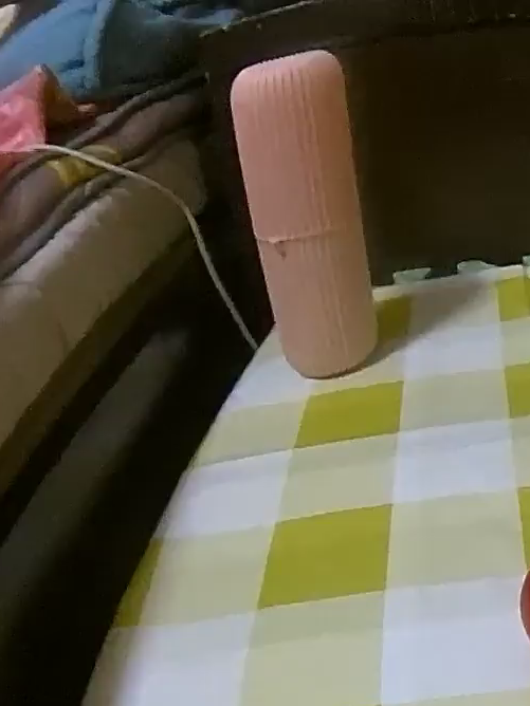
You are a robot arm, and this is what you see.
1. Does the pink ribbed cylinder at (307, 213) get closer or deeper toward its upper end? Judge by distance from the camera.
Closer
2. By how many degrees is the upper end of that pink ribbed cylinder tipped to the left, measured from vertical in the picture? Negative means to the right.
8
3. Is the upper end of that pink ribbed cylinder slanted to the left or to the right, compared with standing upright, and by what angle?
2° to the right
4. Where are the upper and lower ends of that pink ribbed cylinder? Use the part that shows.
(287, 55) and (335, 374)
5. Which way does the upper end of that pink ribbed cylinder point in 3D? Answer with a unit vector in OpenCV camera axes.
(-0.25, -0.88, -0.41)
